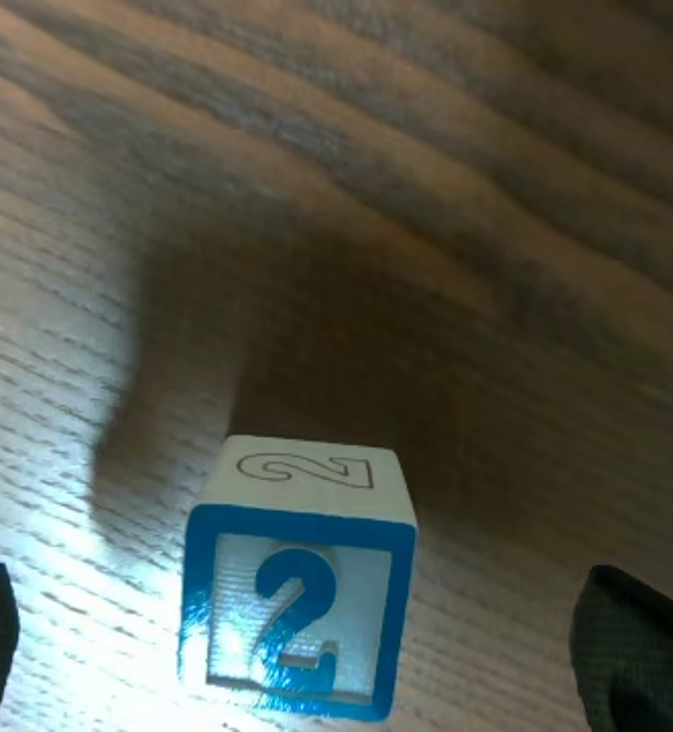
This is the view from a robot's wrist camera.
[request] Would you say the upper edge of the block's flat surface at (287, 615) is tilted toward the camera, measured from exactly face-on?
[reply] Yes.
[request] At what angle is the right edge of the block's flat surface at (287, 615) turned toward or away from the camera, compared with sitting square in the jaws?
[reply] 4° toward.
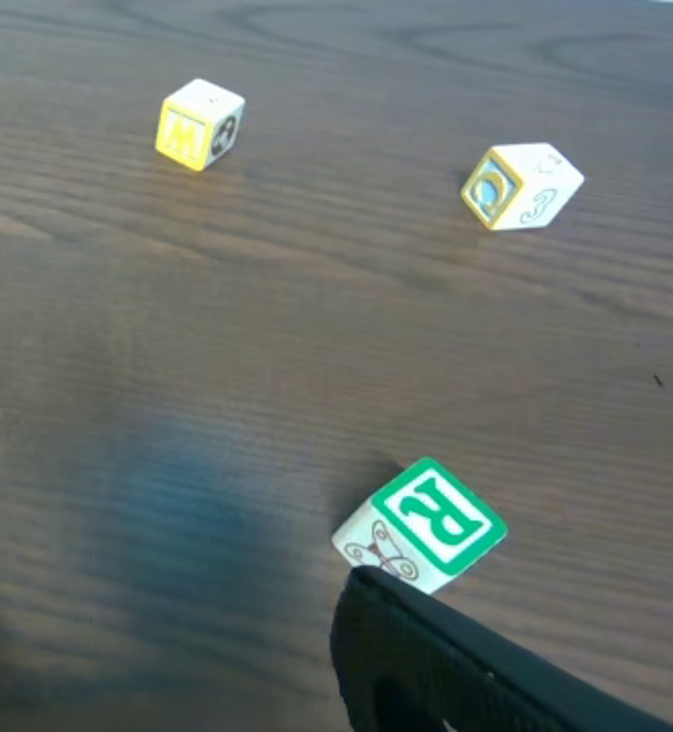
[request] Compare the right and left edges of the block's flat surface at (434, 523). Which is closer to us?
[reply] Left.
